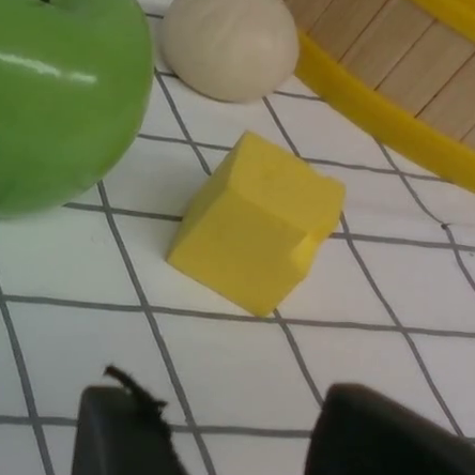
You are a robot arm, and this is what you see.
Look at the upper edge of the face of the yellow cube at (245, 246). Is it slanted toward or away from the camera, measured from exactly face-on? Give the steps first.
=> Normal (right, down, forward): [-0.14, 0.53, -0.83]
Result: toward
